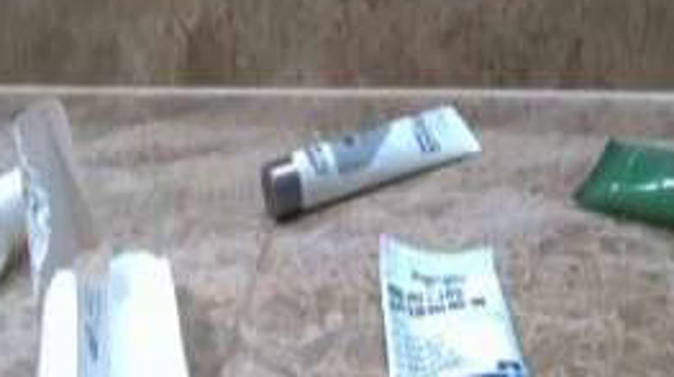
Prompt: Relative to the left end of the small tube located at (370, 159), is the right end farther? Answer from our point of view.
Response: yes

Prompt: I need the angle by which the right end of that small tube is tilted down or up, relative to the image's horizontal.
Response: 17° up

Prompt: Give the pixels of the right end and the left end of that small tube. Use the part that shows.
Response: (477, 127) and (263, 191)

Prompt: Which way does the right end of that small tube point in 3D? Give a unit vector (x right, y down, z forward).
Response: x=0.91, y=-0.21, z=0.37

